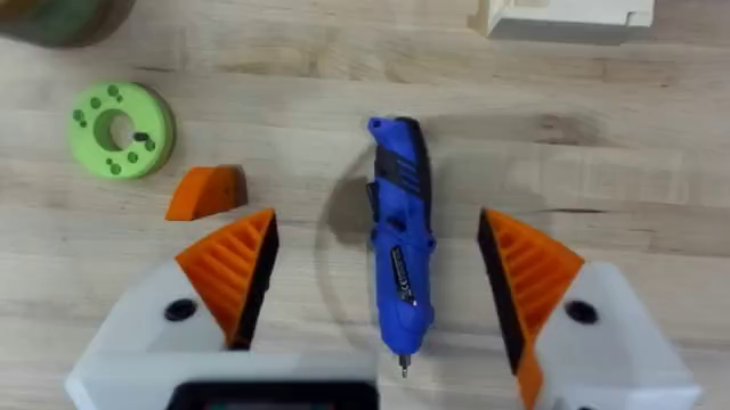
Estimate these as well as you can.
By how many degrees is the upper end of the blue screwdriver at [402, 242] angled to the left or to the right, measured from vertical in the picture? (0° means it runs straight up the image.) 1 degree to the left
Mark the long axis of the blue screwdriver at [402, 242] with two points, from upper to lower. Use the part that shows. [400, 116] and [404, 377]
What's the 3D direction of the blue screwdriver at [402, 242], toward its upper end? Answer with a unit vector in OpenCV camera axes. [-0.02, -1.00, -0.02]
